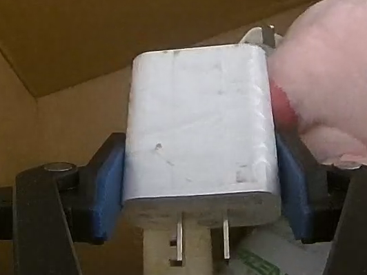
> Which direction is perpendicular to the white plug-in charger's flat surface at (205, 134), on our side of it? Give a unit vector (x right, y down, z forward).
[-0.13, -0.48, -0.87]
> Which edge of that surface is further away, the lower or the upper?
upper
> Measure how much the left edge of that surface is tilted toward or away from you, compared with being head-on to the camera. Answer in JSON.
{"direction": "away", "degrees": 6}
